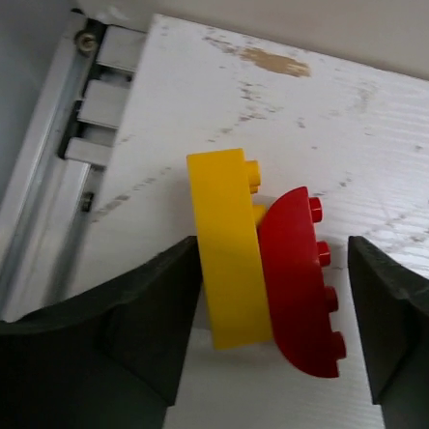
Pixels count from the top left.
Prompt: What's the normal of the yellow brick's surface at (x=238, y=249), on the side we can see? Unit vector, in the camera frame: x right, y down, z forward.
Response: [-0.12, -0.18, -0.98]

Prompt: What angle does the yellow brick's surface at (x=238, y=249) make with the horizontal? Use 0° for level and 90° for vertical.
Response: 4°

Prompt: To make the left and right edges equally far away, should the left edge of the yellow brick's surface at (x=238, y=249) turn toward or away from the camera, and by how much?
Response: Turn it toward the camera by 4°

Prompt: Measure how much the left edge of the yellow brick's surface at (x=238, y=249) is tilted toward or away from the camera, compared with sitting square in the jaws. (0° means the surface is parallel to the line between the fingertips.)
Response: Toward the camera by 4°

